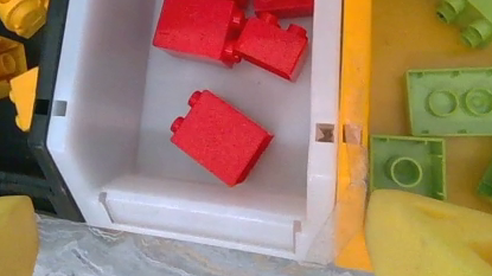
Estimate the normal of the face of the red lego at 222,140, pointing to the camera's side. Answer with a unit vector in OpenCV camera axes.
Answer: (-0.17, -0.01, -0.99)
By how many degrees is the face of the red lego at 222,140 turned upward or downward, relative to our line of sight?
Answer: 0 deg
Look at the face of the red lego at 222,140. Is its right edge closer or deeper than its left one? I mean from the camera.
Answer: Closer
